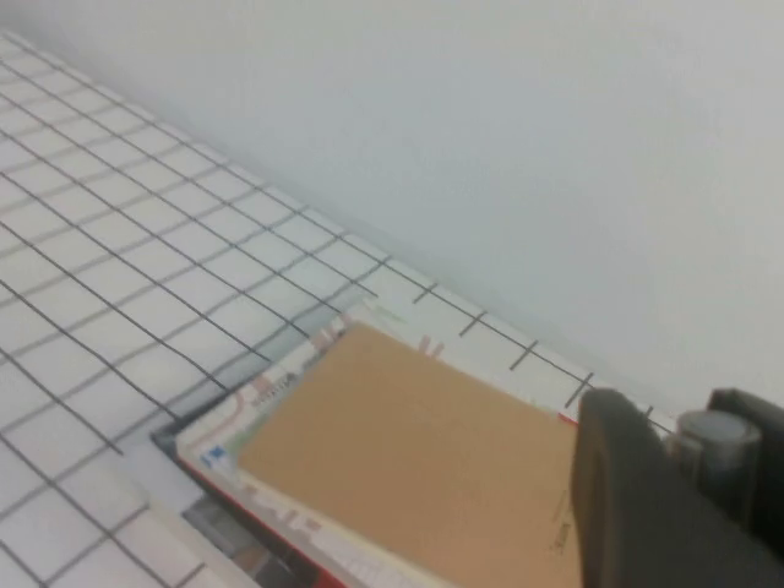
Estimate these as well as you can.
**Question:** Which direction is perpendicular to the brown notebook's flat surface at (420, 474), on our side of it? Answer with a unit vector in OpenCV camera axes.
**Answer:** x=0.18, y=-0.78, z=-0.59

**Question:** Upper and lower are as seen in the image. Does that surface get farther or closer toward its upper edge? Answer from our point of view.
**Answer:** Farther

